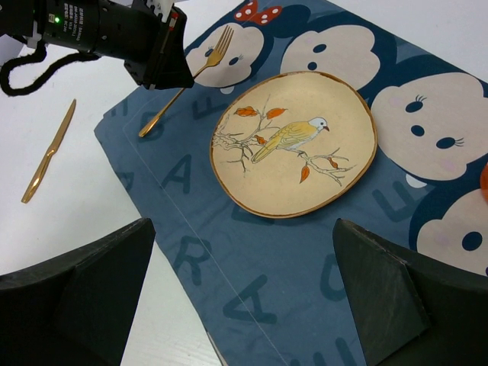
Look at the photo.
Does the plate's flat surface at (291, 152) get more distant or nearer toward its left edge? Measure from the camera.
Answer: More distant
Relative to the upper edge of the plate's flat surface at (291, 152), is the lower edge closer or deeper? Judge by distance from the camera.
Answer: Closer
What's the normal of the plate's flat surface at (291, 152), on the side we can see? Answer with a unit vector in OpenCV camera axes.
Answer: x=-0.33, y=-0.39, z=-0.86
